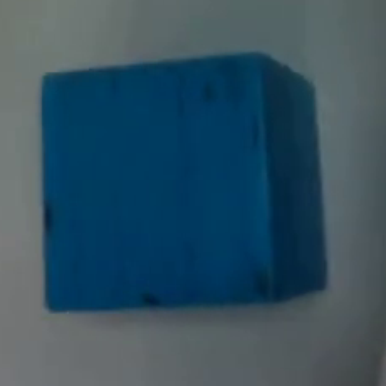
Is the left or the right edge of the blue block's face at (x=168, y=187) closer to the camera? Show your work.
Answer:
Normal (right, down, forward): (-0.35, -0.03, -0.94)
Result: the right edge
